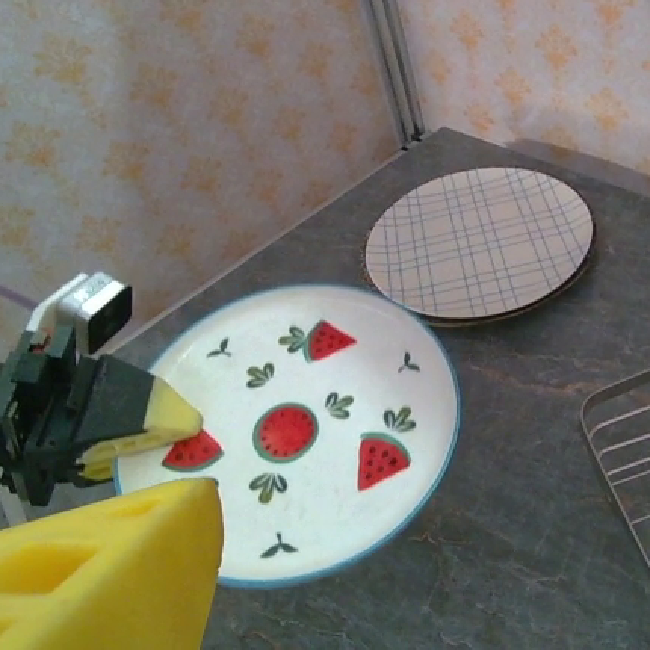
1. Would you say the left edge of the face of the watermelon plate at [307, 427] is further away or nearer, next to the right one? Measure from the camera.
Further away
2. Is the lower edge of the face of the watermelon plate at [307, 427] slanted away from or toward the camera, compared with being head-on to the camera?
Toward the camera
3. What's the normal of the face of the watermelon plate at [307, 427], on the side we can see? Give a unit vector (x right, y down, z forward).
(-0.19, -0.63, -0.75)
